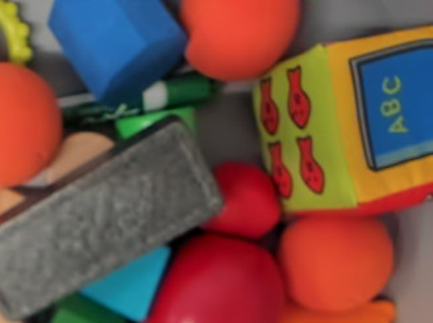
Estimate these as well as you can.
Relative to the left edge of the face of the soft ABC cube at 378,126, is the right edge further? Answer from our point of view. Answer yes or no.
Yes.
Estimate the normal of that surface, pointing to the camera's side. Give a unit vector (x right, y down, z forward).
(0.36, -0.02, -0.93)
